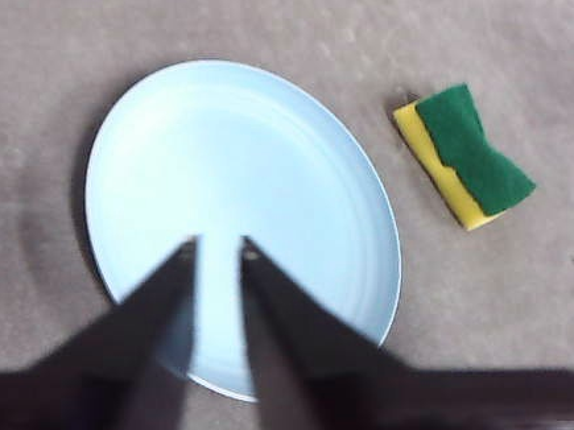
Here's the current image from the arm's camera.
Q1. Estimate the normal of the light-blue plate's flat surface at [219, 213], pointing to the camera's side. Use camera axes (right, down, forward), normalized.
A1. (0.52, -0.34, -0.78)

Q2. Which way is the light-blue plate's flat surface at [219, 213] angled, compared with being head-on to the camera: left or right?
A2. right

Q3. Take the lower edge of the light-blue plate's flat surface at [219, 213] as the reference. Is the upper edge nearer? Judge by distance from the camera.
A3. no

